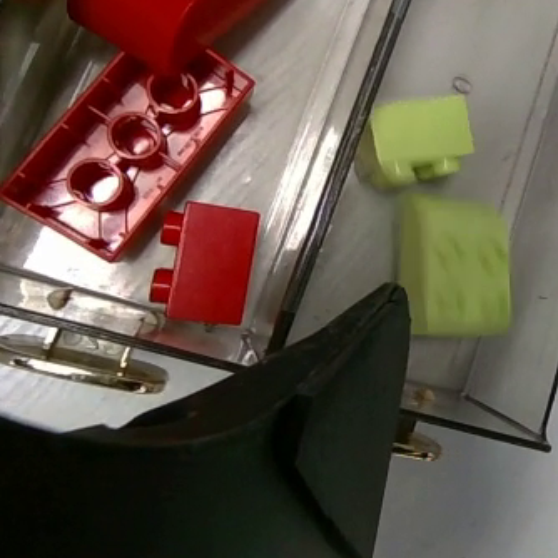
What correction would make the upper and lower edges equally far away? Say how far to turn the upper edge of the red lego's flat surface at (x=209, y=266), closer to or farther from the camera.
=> turn it 1 deg closer to the camera
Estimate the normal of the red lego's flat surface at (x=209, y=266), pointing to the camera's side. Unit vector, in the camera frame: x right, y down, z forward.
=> [0.12, 0.01, -0.99]
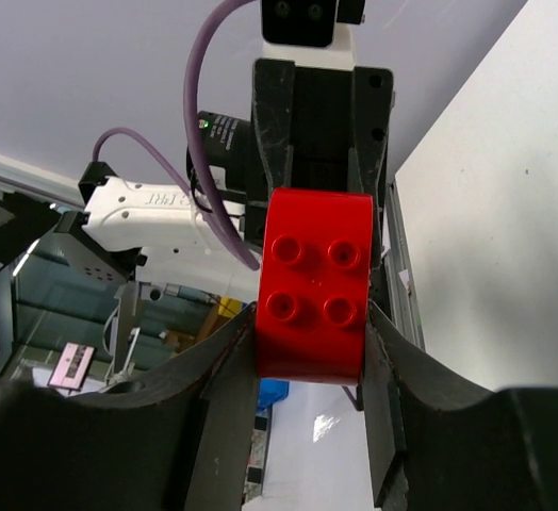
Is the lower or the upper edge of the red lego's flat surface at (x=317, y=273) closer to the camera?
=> lower
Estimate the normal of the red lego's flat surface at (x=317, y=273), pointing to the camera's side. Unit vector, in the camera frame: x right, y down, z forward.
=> [-0.10, -0.18, -0.98]
